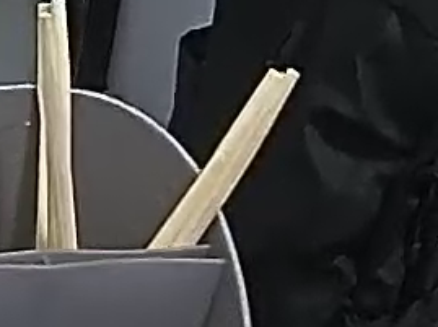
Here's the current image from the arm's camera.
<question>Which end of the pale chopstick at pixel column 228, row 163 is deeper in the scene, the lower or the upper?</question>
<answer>Lower</answer>
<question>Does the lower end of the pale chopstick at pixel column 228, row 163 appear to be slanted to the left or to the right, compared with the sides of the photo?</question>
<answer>Left</answer>
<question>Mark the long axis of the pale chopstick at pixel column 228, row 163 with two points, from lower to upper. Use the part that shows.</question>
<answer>column 163, row 259 and column 289, row 66</answer>
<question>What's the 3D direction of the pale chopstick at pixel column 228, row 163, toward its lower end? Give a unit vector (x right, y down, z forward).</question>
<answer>x=-0.54, y=0.80, z=0.27</answer>
